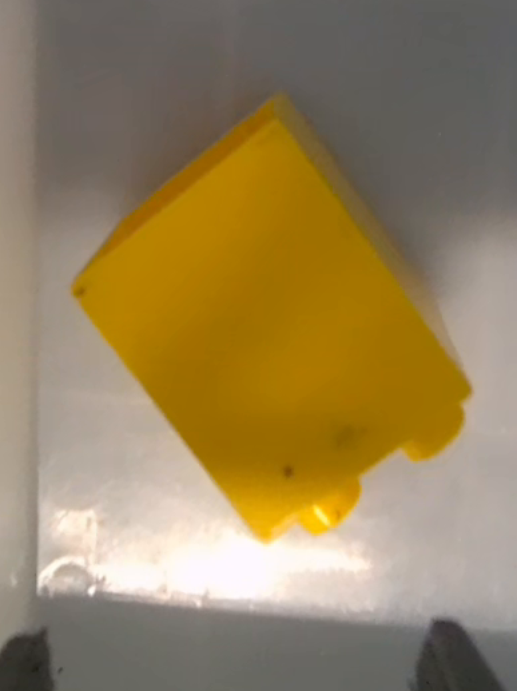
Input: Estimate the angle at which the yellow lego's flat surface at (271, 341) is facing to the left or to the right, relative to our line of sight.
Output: 1 deg to the right
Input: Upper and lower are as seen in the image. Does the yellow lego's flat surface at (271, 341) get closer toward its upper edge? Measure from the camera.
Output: yes
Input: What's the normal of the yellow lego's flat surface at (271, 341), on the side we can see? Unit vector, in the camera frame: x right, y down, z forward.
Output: (0.01, 0.34, -0.94)
